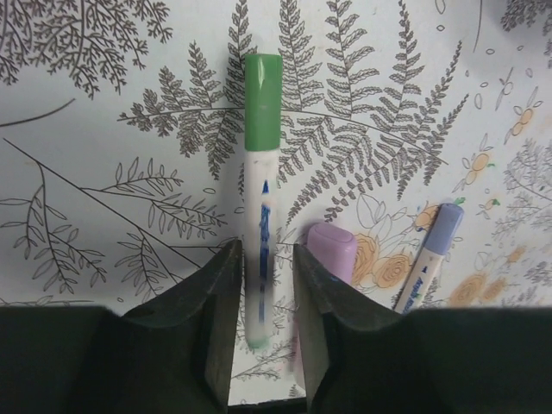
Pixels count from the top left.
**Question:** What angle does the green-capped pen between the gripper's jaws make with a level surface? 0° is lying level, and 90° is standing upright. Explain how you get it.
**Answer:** Ends: upper (x=263, y=54); lower (x=256, y=348)
Axis, lower to upper (right, down, forward): x=0.04, y=-0.94, z=-0.34
Up: x=0.42, y=0.46, z=-0.78
Result: 9°.

